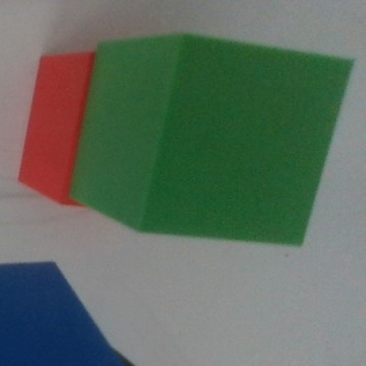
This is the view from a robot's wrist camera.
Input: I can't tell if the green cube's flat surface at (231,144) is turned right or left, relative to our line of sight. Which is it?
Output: Right.
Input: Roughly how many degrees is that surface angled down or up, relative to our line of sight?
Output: Down by 11°.
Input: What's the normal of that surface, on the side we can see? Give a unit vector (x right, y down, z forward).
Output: (0.48, 0.21, -0.85)
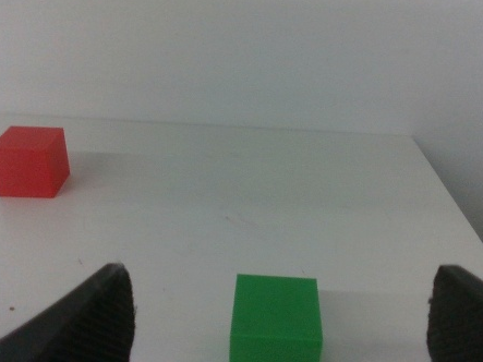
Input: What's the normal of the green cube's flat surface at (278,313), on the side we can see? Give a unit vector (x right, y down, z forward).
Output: (0.04, -0.86, -0.51)
